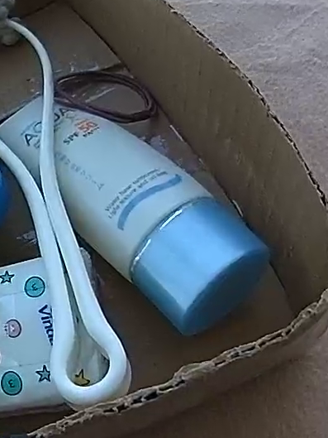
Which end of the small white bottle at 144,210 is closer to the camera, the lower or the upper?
the lower end
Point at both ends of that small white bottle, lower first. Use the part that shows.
231,313 and 48,115
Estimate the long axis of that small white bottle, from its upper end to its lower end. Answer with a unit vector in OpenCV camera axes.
x=0.57, y=0.59, z=-0.57
